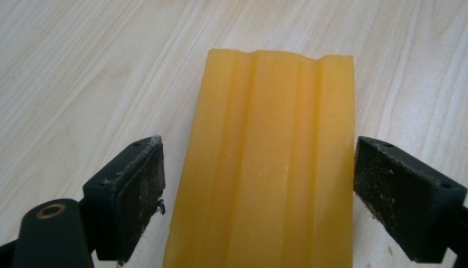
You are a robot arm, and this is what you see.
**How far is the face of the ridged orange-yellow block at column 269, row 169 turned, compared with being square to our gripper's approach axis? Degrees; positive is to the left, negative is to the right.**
6

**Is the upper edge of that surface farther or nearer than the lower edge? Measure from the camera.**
farther

